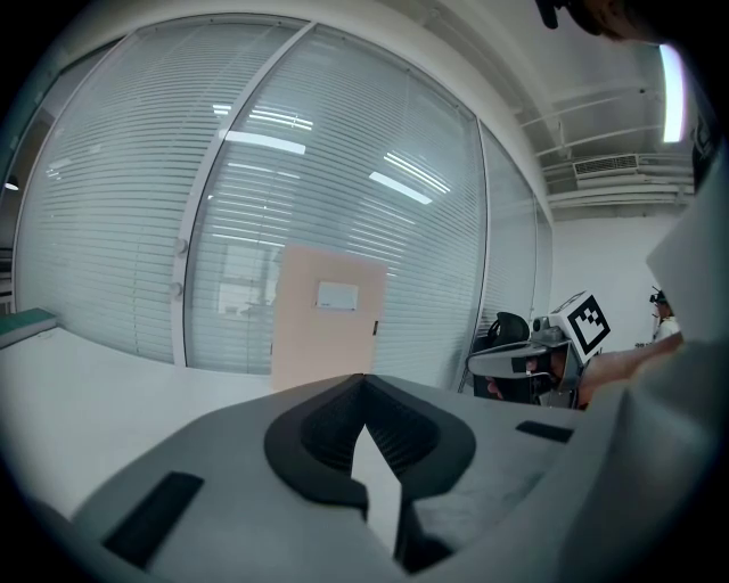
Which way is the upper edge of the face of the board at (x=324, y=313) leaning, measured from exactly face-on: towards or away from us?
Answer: Towards
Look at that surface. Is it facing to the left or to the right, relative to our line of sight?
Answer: Right
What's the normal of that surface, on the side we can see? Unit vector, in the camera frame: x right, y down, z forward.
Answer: (0.42, 0.09, -0.90)
